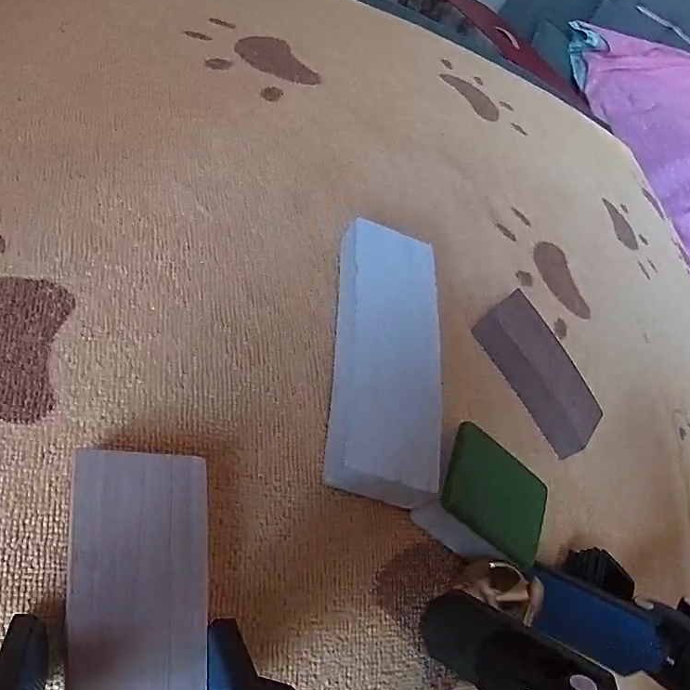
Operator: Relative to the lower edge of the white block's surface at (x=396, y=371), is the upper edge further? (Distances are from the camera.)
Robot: Yes.
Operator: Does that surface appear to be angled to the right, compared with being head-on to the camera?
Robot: Yes.
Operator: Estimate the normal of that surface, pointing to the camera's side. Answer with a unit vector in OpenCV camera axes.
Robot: (0.44, -0.48, -0.76)
